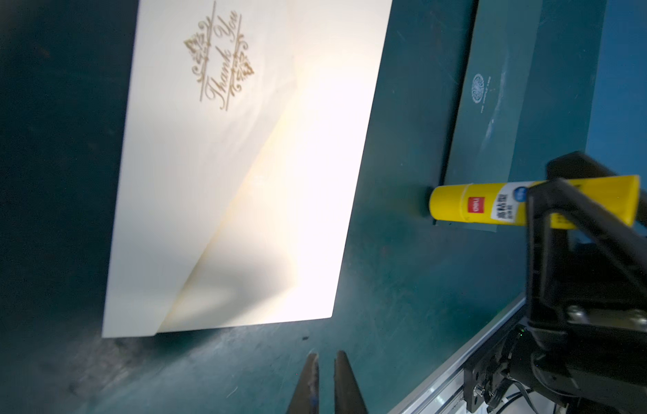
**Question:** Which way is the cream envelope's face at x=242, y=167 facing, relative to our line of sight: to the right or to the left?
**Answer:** to the right

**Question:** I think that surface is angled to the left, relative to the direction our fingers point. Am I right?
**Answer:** nope

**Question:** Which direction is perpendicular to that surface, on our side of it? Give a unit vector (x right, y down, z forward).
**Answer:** [0.50, 0.13, -0.86]

